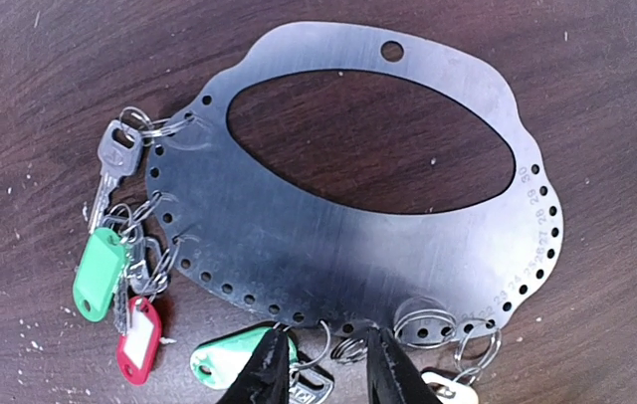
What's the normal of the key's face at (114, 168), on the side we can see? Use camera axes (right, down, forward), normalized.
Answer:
x=-0.11, y=0.08, z=-0.99
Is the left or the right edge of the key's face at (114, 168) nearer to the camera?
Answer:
Right
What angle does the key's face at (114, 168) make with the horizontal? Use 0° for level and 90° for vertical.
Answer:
3 degrees
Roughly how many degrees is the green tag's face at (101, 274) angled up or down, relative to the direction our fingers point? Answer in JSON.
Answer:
{"direction": "up", "degrees": 27}
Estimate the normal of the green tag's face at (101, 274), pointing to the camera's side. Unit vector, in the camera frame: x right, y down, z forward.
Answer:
x=-0.05, y=0.06, z=-1.00
